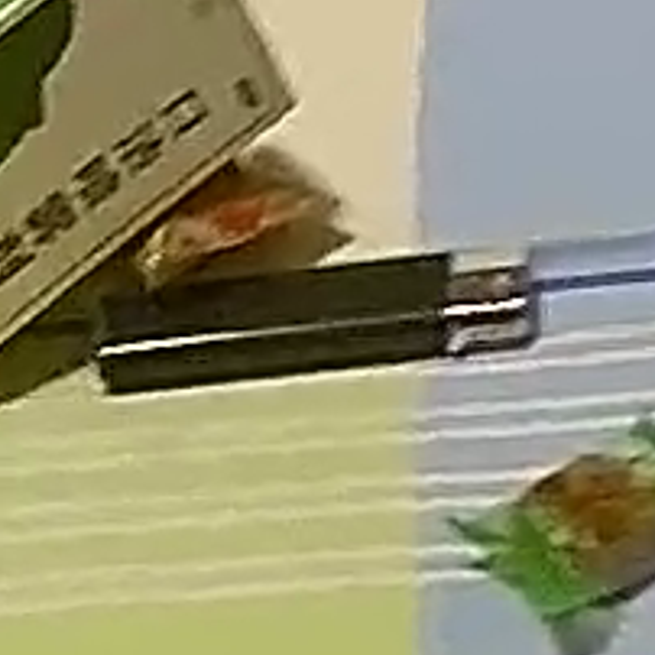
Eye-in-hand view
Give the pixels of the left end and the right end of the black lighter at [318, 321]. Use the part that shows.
[89, 348] and [547, 295]
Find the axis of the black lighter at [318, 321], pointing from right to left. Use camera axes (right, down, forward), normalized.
[-0.99, 0.11, 0.05]
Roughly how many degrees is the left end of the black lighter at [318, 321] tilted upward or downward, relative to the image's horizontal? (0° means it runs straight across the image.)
downward by 7 degrees
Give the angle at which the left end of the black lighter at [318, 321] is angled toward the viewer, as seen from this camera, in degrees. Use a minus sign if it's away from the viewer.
-3
